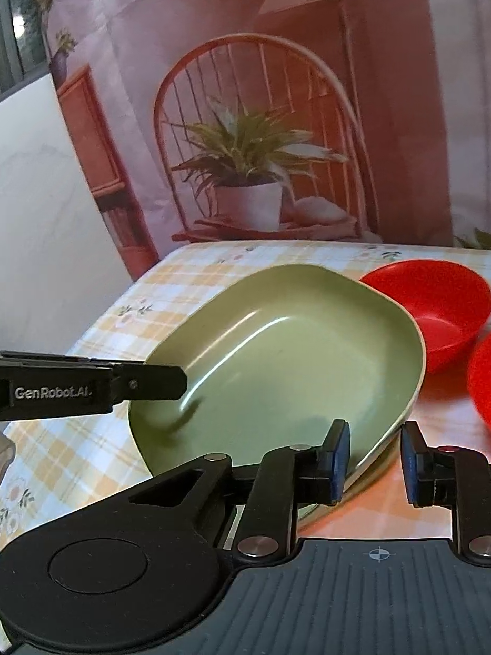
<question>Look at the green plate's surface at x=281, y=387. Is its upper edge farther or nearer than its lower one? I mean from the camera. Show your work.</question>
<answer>Normal (right, down, forward): (-0.44, -0.58, -0.69)
Result: farther</answer>
